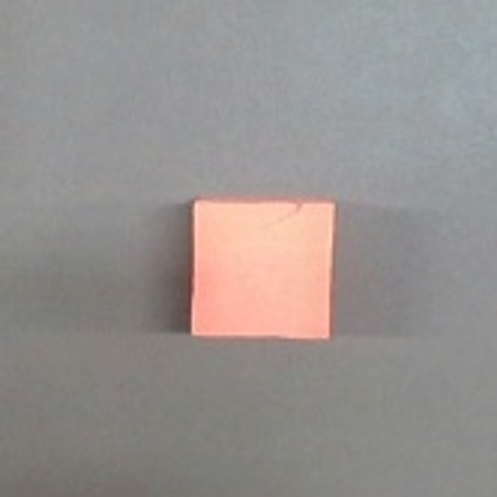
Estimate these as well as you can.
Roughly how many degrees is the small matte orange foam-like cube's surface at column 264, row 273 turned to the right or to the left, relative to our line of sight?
6 deg left
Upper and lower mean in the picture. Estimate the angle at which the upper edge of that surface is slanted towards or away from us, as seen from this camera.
2 deg towards
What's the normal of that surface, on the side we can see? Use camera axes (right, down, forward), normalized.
x=-0.12, y=0.01, z=-0.99
